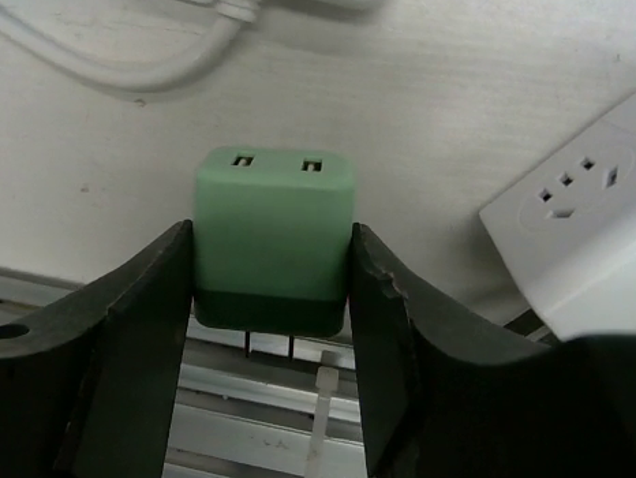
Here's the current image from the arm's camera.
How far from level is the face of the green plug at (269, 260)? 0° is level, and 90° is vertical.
4°
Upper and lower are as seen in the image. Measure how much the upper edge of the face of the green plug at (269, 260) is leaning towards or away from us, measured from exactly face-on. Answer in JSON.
{"direction": "towards", "degrees": 25}
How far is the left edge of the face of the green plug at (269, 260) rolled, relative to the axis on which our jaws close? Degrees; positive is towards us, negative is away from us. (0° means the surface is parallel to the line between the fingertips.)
-4
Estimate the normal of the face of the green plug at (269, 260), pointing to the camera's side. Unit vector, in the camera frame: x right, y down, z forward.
(-0.04, 0.38, -0.92)
